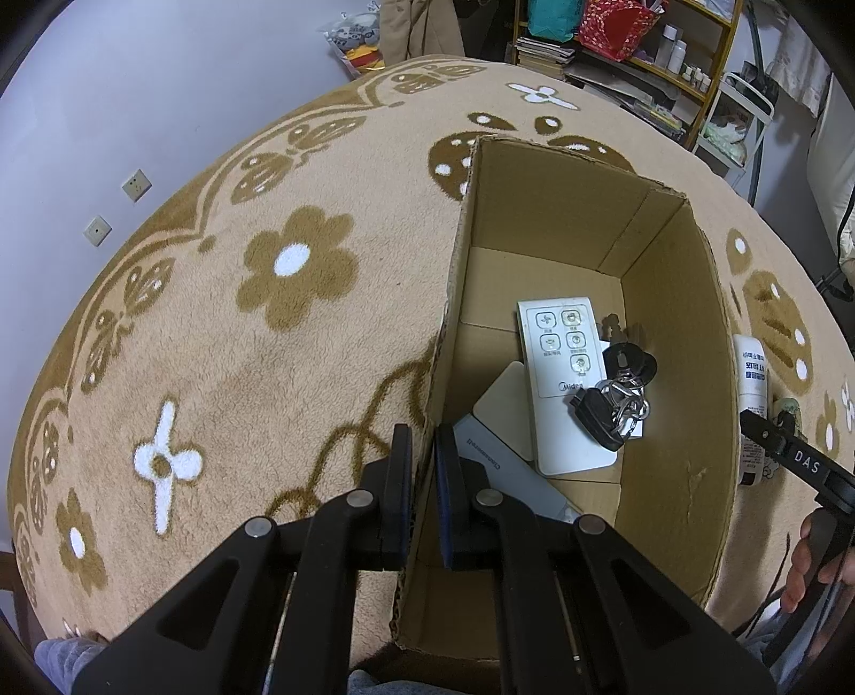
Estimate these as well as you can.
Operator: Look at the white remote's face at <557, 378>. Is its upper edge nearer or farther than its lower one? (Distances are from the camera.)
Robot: farther
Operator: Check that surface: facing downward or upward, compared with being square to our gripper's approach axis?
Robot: upward
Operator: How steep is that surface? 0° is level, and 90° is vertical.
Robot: 6°
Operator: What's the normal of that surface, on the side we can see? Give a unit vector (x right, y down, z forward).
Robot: x=-0.15, y=-0.38, z=-0.91
